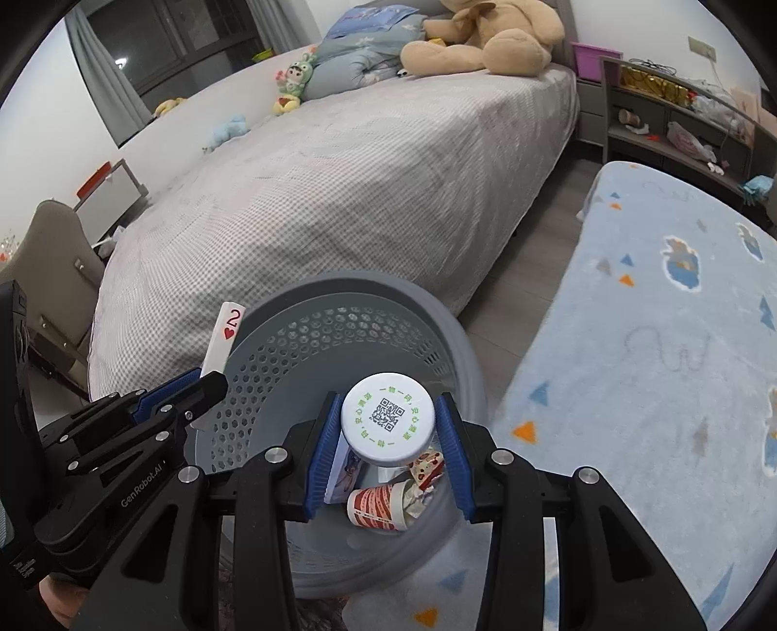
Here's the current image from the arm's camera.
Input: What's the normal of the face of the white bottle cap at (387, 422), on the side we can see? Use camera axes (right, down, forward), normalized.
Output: x=-0.09, y=-0.54, z=-0.84
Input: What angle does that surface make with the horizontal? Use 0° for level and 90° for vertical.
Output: 12°
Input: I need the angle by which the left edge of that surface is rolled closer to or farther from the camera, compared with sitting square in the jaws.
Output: Farther by 5°
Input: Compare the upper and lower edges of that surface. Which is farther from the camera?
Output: Upper
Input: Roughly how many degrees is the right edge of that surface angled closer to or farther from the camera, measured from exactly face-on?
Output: Closer by 6°
